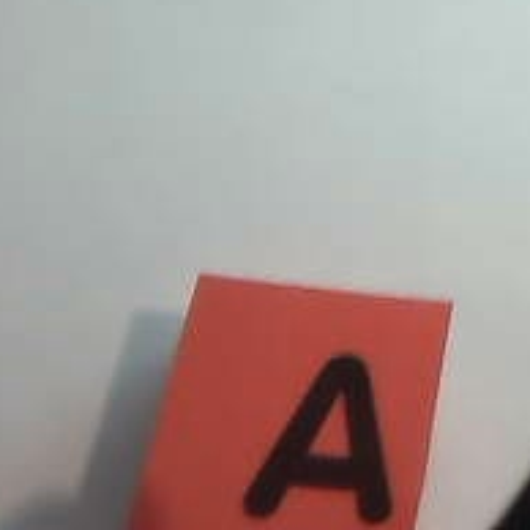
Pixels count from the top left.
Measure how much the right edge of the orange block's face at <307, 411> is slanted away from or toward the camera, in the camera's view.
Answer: away from the camera by 3°
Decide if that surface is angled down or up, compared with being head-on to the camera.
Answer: up
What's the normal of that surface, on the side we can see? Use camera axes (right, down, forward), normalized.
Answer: x=0.03, y=-0.30, z=-0.95
